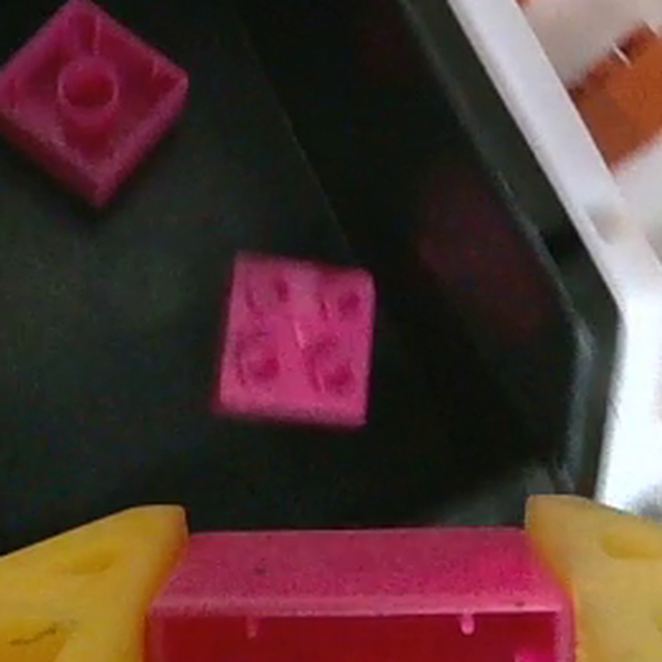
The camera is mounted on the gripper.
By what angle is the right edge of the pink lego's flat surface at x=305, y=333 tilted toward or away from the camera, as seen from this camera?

away by 10 degrees

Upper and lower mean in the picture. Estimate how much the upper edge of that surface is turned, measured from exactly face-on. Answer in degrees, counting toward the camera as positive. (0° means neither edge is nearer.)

-8

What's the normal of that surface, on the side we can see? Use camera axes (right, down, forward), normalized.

[0.19, -0.13, -0.97]

